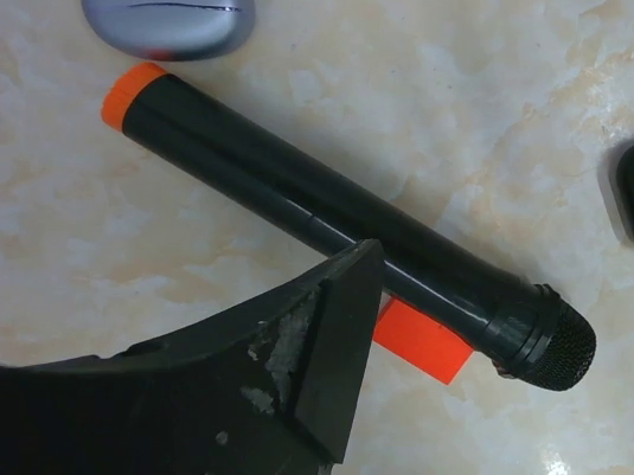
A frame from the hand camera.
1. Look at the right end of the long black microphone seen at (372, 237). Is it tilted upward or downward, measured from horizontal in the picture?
Downward.
